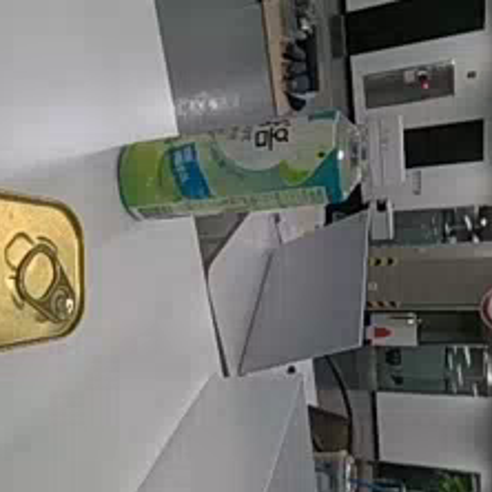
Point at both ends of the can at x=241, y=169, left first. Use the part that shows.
x=120, y=188 and x=368, y=151
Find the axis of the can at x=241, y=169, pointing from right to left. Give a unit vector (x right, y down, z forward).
[-0.96, 0.08, 0.28]
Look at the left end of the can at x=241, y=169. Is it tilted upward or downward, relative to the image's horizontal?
Downward
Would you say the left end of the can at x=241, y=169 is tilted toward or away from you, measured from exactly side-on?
Away from me
